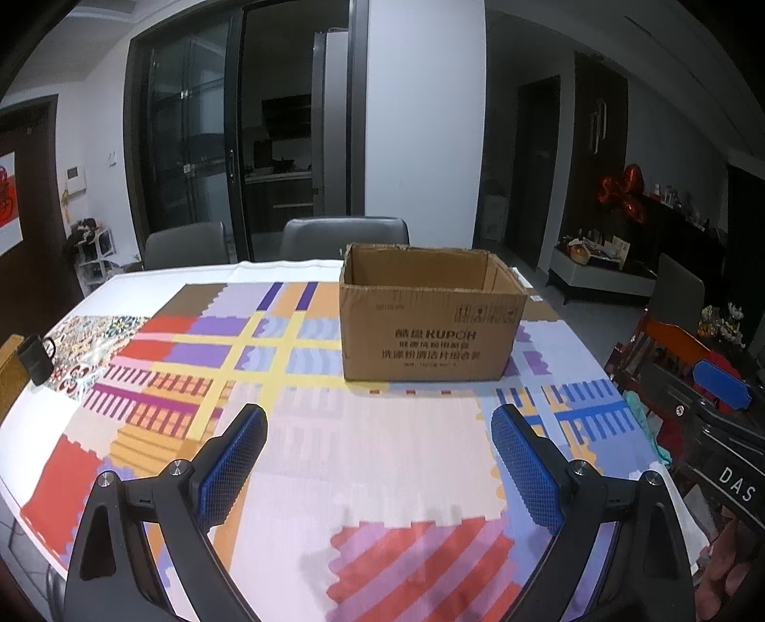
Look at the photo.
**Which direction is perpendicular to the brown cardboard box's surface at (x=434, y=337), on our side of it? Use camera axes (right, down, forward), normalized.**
(0.00, 0.54, -0.84)

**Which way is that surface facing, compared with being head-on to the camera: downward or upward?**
Down.

